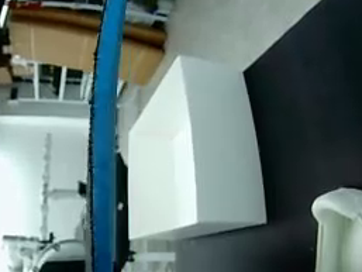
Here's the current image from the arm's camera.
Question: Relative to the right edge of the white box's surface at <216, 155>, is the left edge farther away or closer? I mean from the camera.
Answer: closer

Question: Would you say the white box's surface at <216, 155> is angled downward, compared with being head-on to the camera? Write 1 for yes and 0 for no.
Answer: 0

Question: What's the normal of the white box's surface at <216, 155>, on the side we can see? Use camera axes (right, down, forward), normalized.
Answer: [0.45, -0.39, -0.80]

